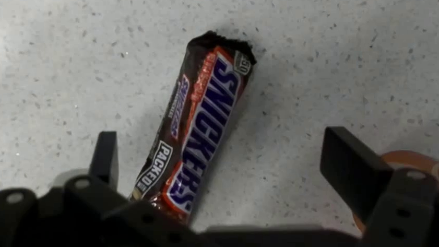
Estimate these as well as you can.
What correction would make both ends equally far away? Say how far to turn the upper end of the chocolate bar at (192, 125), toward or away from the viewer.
Turn it 1 degree toward the viewer
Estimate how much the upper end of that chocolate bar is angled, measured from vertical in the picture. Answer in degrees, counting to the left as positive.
-19
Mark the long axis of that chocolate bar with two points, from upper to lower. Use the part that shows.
(222, 35) and (162, 215)
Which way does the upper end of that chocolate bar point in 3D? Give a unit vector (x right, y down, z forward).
x=0.32, y=-0.95, z=0.05
